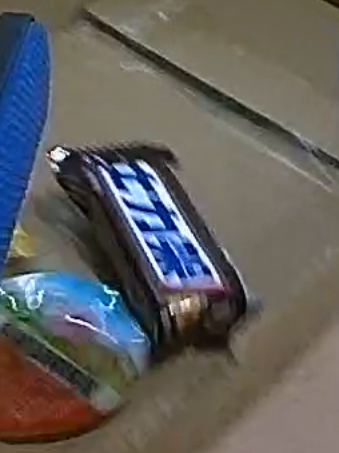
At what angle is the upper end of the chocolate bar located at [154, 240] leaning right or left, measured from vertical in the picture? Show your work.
Ends: upper [92, 129]; lower [219, 348]
Result: 30° left
